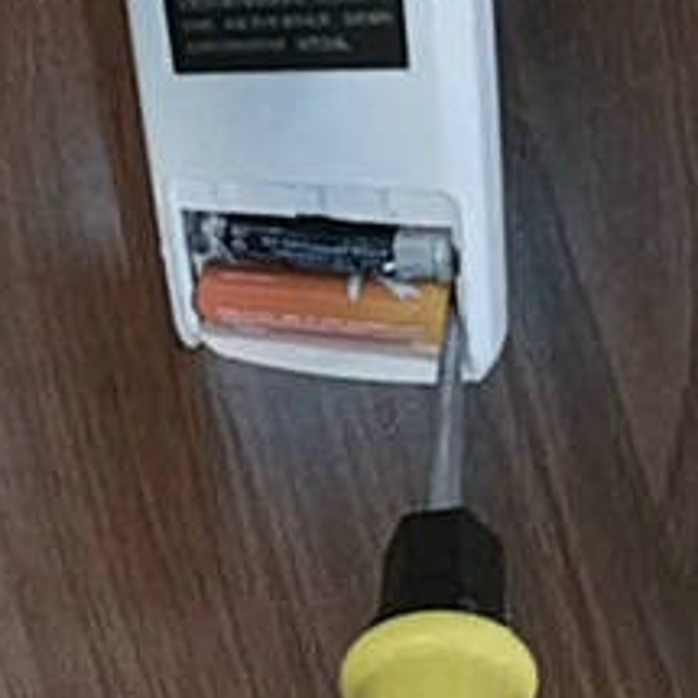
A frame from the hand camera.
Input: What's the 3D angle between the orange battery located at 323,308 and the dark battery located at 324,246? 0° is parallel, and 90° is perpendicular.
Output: 1°
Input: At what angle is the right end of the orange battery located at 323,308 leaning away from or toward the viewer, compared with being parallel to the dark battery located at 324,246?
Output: away by 1°
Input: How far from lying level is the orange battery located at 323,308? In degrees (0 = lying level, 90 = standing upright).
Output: 34°
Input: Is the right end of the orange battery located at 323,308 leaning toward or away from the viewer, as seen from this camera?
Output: toward
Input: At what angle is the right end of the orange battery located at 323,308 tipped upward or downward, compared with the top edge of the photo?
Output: down by 5°
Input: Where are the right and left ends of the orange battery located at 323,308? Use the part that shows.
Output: 449,319 and 198,295
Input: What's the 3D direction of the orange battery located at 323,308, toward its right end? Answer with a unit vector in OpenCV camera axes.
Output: (0.93, 0.10, -0.35)
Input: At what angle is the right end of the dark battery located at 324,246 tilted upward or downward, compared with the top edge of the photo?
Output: down by 6°
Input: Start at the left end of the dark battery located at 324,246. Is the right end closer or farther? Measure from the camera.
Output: closer
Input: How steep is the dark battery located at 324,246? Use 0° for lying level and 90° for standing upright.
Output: 35°
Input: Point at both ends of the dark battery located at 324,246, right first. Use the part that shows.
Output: 457,259 and 191,233
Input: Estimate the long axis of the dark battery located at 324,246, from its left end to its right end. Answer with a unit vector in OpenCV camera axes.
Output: (0.93, 0.12, -0.36)
